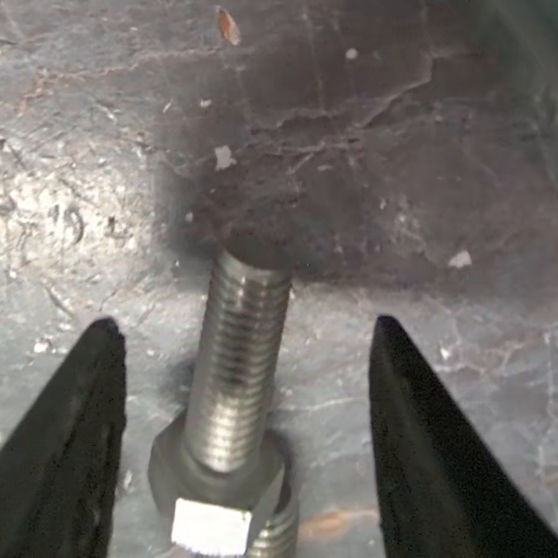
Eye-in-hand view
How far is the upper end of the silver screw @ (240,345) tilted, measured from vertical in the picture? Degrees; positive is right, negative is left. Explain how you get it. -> Ends: upper (262,238); lower (214,471)
Result: 12
